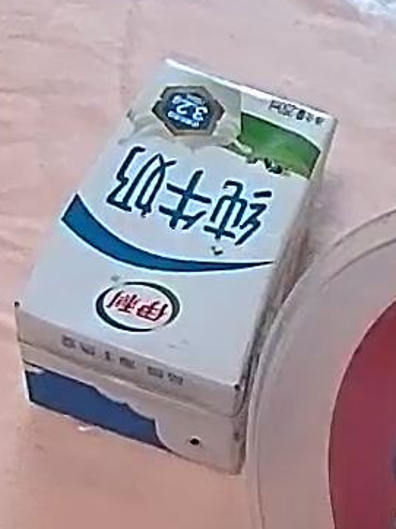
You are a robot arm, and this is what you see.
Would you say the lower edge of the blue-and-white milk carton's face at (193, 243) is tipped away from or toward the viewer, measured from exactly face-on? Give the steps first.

Normal (right, down, forward): [0.04, -0.66, -0.75]
Result: Toward

